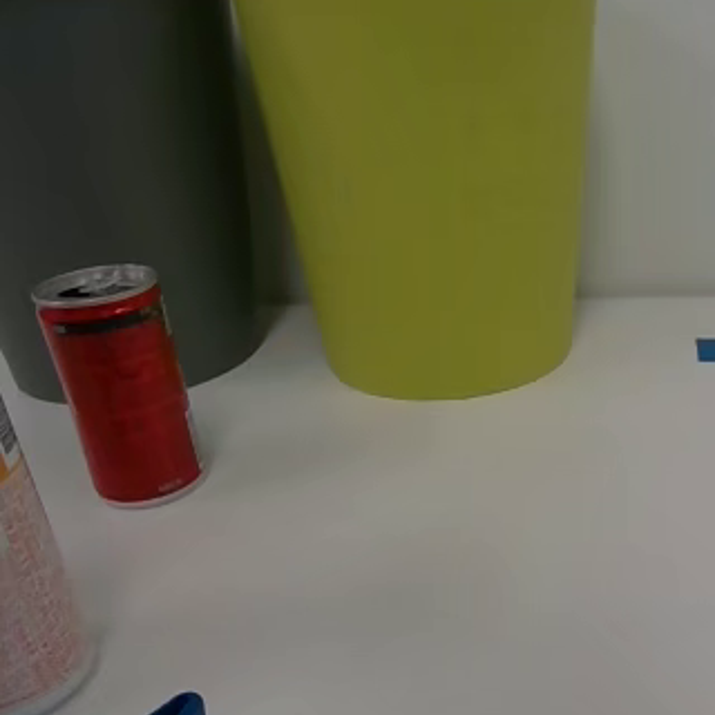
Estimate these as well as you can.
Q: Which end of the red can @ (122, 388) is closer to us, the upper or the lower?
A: upper
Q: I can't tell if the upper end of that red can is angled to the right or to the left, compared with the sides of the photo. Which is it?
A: left
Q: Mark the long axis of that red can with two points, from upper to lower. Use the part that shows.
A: (78, 270) and (164, 501)
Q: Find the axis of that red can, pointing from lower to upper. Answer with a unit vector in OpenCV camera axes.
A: (-0.18, -0.90, -0.40)
